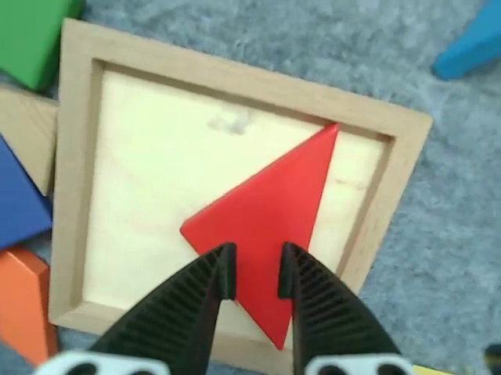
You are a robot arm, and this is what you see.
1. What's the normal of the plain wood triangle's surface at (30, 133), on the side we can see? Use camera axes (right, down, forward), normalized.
(-0.05, 0.33, -0.94)
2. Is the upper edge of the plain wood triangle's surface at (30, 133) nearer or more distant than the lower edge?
nearer
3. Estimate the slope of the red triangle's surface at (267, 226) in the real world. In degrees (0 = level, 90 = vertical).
1 deg
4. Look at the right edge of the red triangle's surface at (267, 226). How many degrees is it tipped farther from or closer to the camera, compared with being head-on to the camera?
closer by 2 deg
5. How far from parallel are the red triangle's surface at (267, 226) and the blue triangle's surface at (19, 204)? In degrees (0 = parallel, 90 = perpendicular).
16 deg
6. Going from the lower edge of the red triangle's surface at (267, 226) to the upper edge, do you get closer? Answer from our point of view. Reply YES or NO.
YES
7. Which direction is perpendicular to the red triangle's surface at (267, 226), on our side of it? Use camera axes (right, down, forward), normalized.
(-0.08, 0.33, -0.94)
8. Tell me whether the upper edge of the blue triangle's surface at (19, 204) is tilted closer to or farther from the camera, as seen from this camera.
closer
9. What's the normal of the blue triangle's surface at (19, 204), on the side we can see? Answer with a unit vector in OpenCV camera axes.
(0.15, 0.20, -0.97)
